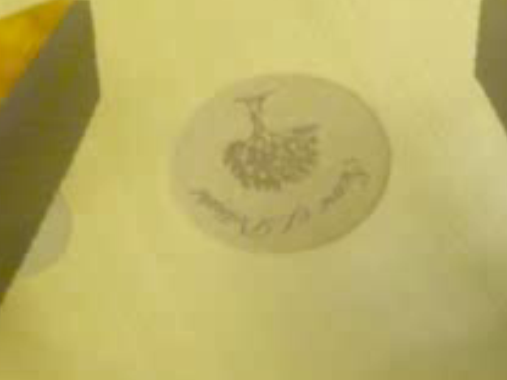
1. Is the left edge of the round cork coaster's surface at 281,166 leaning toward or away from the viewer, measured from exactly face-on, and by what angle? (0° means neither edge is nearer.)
away by 27 deg
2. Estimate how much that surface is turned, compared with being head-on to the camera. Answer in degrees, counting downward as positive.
-6
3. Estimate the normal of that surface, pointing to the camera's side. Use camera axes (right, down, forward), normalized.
x=-0.48, y=-0.07, z=-0.88
